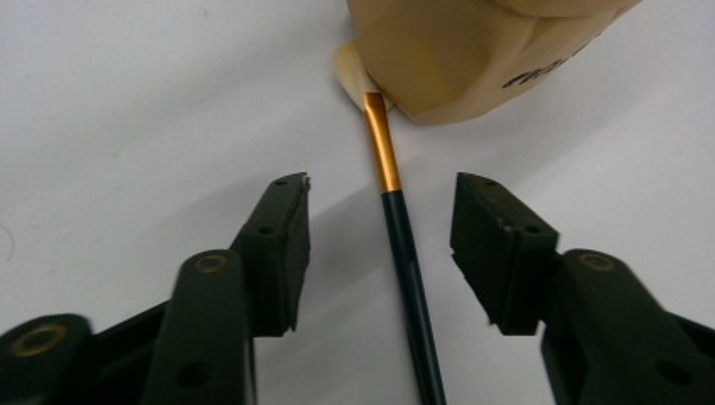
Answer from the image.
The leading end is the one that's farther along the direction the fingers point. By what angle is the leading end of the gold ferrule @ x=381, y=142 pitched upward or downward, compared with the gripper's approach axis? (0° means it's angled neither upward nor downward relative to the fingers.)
Up by 68°.
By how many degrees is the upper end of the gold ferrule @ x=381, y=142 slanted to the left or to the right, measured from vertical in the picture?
Left by 11°.
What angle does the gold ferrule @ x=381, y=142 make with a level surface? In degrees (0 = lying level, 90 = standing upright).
2°.
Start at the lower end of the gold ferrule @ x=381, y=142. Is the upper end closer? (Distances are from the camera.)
No.
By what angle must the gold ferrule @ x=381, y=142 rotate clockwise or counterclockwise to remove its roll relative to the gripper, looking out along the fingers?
Turn it CW by 12°.
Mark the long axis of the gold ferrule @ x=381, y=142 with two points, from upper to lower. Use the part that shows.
x=371, y=92 and x=391, y=191
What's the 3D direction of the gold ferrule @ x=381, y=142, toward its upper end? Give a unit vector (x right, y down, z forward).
x=-0.19, y=-0.98, z=0.07
